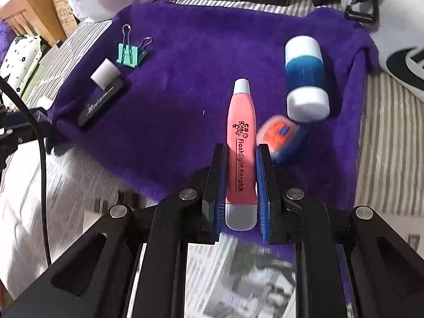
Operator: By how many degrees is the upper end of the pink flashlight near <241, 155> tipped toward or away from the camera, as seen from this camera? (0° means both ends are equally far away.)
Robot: away from the camera by 14 deg
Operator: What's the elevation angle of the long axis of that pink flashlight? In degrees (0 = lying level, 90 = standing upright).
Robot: 6 deg
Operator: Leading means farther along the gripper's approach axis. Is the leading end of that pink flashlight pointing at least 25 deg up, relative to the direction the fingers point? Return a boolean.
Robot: true
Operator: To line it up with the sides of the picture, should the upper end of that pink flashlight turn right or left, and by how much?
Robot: turn it right by 1 deg
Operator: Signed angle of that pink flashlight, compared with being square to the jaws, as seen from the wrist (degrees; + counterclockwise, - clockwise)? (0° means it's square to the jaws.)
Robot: 1
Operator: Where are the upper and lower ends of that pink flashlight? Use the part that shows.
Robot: <240, 78> and <242, 231>
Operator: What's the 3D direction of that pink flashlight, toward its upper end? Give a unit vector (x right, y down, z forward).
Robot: (0.03, -0.98, 0.19)
